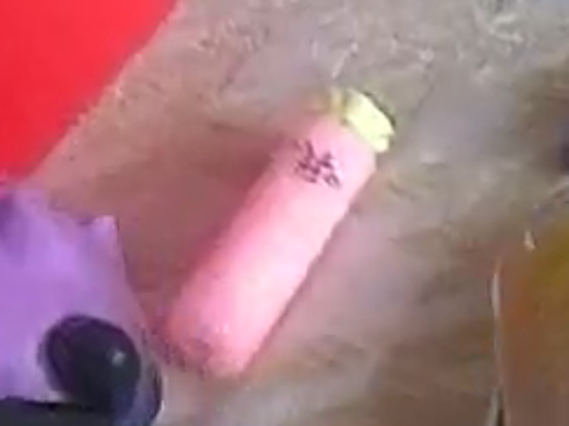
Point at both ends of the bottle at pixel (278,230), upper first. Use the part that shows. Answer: (370,98) and (188,363)
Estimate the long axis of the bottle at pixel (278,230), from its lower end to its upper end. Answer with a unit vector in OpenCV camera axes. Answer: x=0.51, y=-0.72, z=0.47
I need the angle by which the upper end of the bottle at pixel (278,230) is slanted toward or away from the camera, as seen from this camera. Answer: Away from the camera by 27°
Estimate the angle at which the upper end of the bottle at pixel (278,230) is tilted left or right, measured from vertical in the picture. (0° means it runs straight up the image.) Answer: Right by 35°
